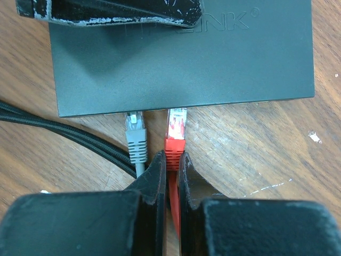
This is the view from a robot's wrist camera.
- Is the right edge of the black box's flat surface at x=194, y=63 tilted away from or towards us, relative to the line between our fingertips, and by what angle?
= 3 degrees away from us
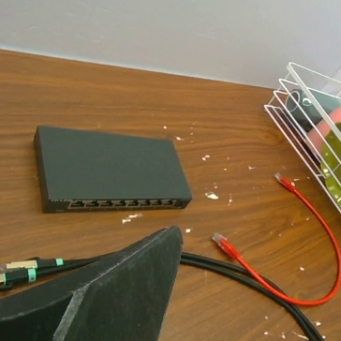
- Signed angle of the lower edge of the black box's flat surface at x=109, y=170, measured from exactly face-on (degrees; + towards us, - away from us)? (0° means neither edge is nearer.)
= 39
